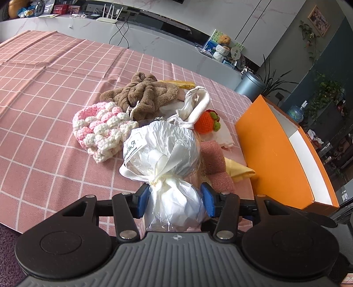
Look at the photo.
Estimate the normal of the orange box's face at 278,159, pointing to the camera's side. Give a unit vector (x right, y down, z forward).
x=-0.92, y=-0.31, z=-0.24
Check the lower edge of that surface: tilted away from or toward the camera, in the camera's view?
Toward
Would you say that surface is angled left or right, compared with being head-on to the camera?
Left
